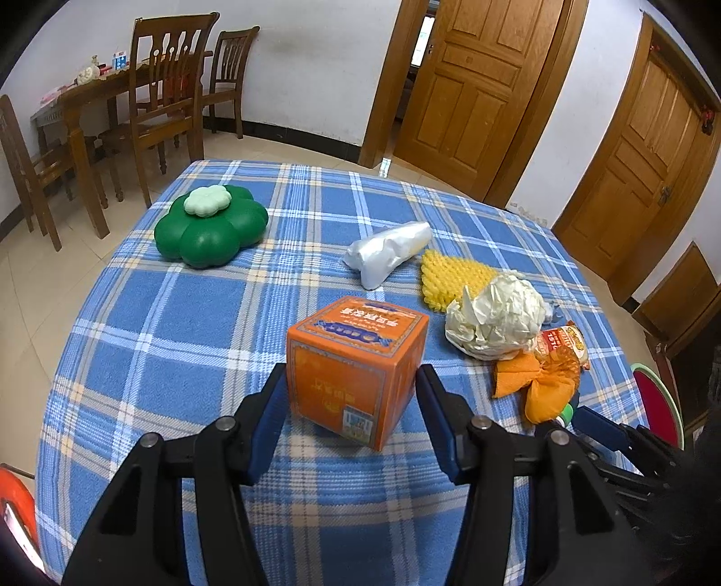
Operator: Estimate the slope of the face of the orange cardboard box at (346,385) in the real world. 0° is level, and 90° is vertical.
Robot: 64°
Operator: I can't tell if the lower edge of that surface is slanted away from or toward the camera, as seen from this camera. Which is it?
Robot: away
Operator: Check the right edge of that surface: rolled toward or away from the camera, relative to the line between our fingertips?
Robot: toward
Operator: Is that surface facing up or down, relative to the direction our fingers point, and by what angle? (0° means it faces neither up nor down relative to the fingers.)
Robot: 0°
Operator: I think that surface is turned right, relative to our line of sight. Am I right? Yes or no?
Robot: no
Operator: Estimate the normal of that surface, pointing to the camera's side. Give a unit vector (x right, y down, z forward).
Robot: x=-0.39, y=0.22, z=-0.89
